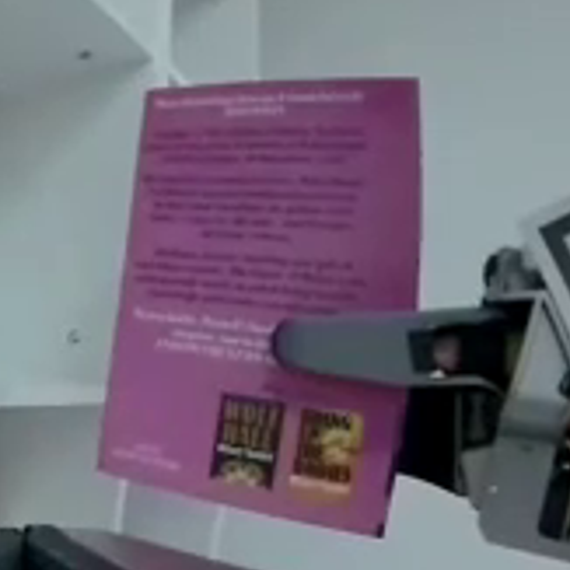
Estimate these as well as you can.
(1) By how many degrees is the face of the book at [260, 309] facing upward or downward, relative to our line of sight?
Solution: Up by 8 degrees.
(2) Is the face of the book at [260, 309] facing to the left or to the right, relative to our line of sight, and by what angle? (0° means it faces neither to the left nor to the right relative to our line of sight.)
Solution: Left by 6 degrees.
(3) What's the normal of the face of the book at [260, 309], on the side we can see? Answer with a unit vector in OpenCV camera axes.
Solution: x=-0.07, y=-0.18, z=-0.98
